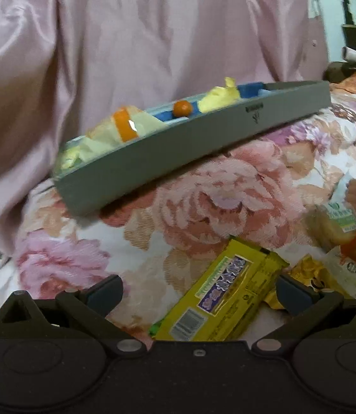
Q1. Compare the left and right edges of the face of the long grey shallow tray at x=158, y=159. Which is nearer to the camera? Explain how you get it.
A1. Normal (right, down, forward): [0.49, 0.47, -0.74]
Result: the left edge

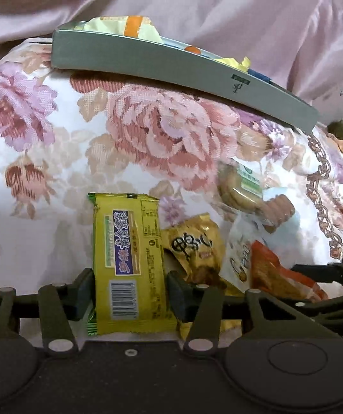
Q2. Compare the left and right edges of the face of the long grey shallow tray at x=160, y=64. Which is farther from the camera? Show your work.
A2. Normal (right, down, forward): [0.20, 0.84, -0.51]
Result: the right edge

